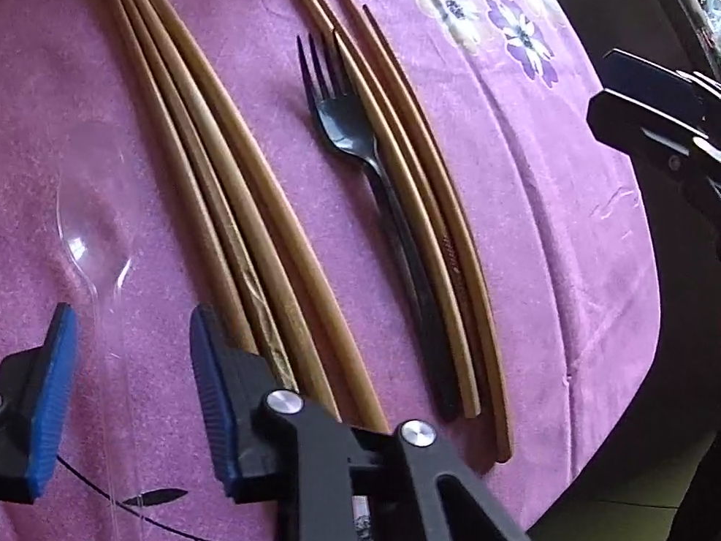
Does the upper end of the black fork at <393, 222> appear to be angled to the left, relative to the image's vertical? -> yes
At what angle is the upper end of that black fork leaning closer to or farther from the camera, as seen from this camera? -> closer by 4°
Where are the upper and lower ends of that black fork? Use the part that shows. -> <299, 36> and <454, 419>
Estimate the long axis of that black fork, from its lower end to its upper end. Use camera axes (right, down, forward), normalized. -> [-0.38, -0.92, -0.12]
